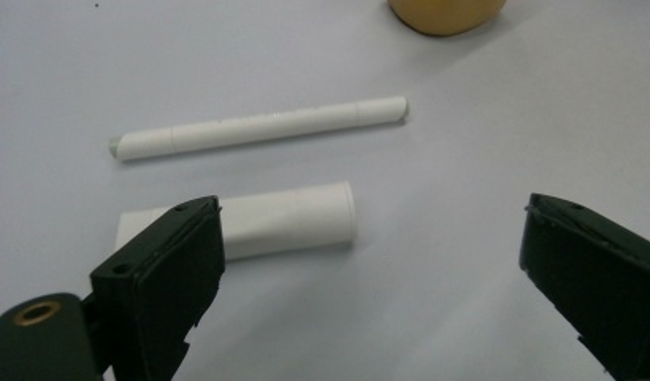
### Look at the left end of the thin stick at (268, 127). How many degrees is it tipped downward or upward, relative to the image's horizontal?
8 degrees down

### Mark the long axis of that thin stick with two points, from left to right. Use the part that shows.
(109, 150) and (408, 107)

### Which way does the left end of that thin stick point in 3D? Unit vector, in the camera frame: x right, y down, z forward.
x=-0.98, y=0.17, z=-0.10

